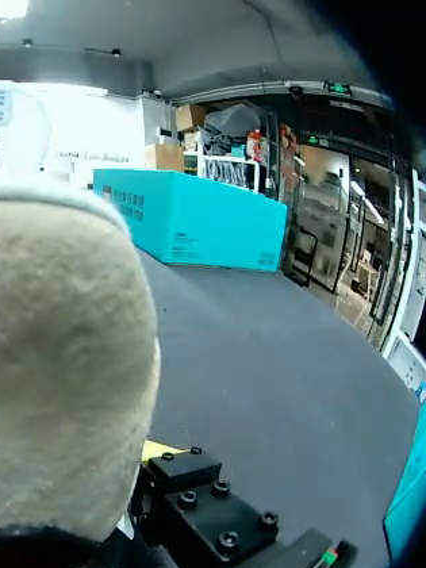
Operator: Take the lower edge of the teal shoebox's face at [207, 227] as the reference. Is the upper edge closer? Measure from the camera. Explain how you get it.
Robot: Normal (right, down, forward): (0.60, 0.40, -0.69)
Result: Yes
